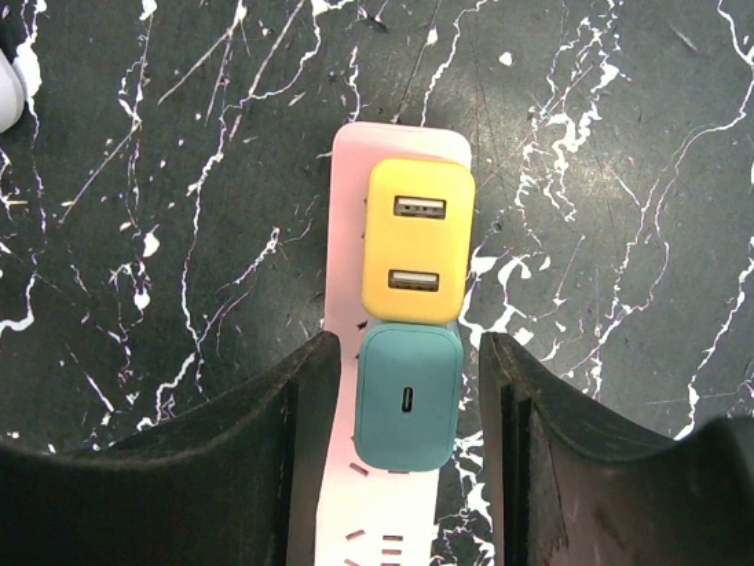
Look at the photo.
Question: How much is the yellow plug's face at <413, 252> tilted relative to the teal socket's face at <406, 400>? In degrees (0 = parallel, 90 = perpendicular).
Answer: 2°

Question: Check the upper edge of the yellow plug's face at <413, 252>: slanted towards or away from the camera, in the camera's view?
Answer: towards

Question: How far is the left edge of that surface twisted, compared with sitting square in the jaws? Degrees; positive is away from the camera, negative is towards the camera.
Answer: 2

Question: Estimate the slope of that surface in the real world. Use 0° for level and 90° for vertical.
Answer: 2°

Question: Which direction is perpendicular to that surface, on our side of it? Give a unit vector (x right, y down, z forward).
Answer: x=-0.11, y=0.26, z=-0.96

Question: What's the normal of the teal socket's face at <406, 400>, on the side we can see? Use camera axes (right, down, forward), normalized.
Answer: x=-0.08, y=0.24, z=-0.97

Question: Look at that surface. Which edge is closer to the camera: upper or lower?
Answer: upper

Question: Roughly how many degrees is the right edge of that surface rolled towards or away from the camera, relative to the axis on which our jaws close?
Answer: 0°

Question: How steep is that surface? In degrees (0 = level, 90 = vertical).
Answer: 1°

